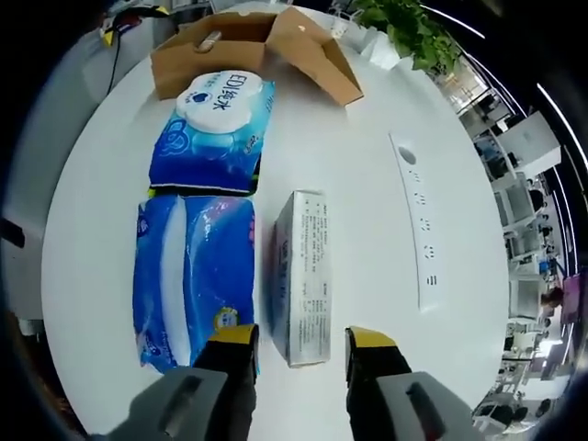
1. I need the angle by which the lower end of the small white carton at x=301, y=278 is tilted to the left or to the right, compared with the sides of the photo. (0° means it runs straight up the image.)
0°
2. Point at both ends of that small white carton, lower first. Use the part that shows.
x=302, y=366 and x=301, y=190
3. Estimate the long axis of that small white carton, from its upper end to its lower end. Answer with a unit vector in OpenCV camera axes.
(-0.01, 0.94, -0.34)
